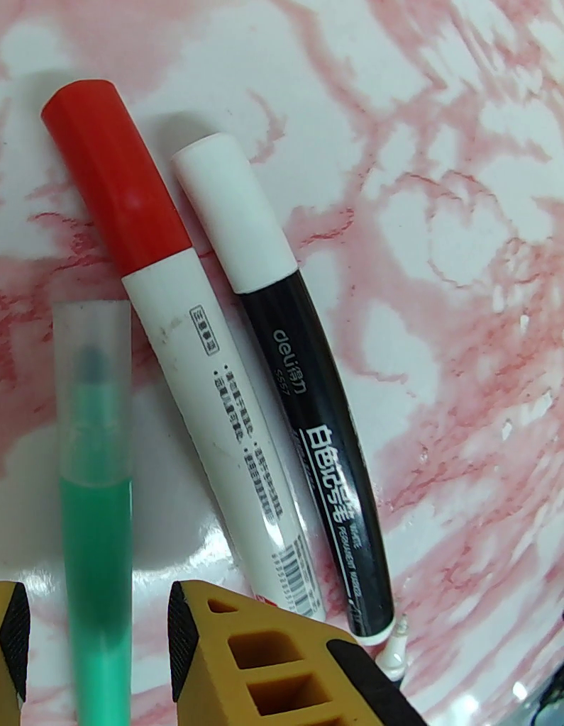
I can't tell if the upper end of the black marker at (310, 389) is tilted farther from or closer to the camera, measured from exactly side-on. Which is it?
closer

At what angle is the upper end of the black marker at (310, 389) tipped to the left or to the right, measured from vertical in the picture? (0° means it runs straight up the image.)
left by 20 degrees

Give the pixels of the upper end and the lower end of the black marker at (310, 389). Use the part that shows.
(197, 141) and (376, 644)

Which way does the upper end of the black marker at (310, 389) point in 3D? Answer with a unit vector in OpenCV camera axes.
(-0.36, -0.89, -0.28)

